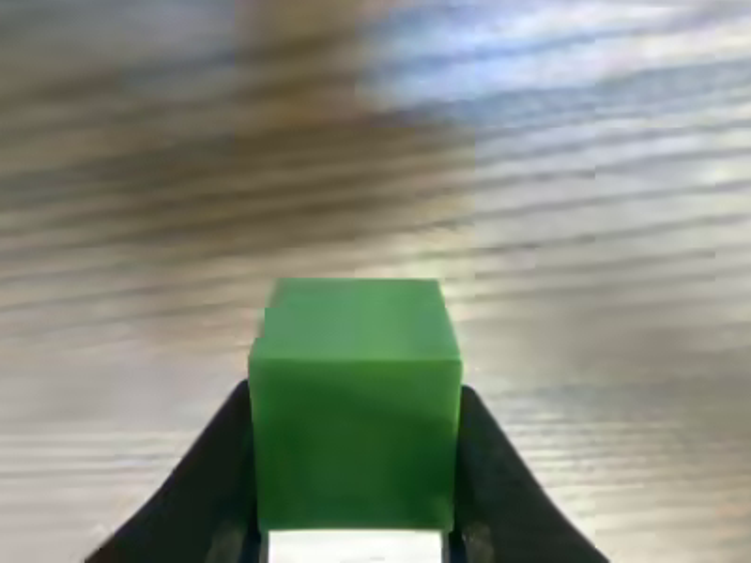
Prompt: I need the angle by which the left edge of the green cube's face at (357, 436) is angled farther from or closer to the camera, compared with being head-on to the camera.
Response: Closer to the camera by 1 deg

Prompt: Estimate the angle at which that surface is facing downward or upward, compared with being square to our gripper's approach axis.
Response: Upward by 16 deg

